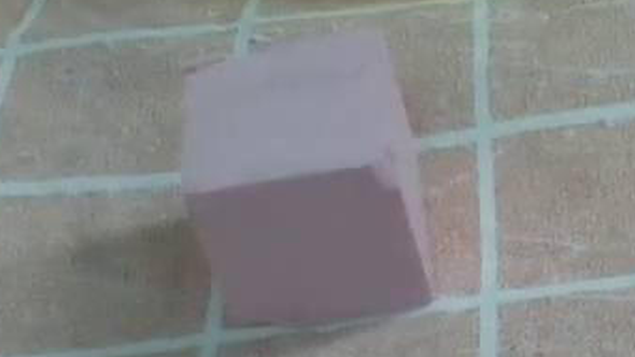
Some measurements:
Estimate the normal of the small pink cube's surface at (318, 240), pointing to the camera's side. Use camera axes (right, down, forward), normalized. (-0.05, 0.70, -0.71)
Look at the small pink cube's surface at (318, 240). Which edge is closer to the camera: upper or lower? The upper edge.
